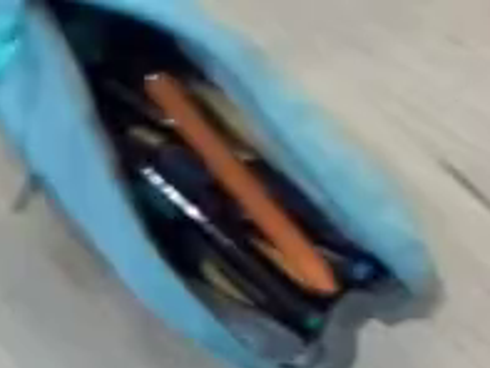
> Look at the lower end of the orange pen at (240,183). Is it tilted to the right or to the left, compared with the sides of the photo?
Right
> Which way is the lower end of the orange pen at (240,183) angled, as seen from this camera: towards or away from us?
Towards
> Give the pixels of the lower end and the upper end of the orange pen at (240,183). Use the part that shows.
(331,294) and (150,73)
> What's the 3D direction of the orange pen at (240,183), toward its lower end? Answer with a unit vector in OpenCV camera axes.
(0.60, 0.75, -0.30)
